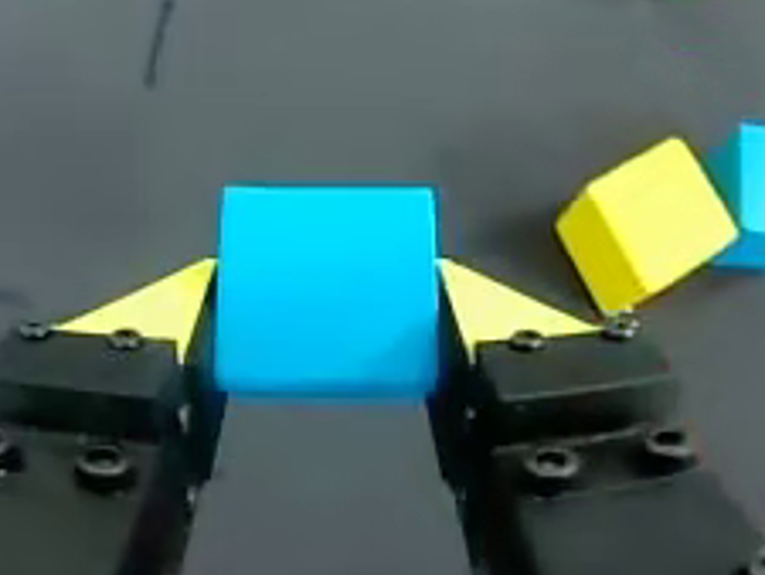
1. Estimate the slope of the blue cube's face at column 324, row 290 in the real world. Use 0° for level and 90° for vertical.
9 degrees
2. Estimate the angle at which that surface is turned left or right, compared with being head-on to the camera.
right by 1 degree
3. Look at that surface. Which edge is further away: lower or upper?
the upper edge
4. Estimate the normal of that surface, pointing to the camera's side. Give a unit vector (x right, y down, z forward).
[0.08, -0.37, -0.92]
